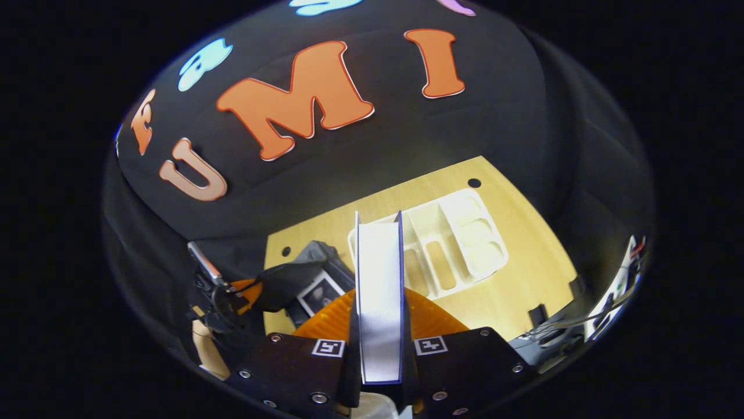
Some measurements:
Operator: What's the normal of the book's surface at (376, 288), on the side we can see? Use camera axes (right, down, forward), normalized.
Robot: [0.01, -0.36, -0.93]
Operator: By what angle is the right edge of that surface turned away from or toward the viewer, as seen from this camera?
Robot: Away by 2 degrees
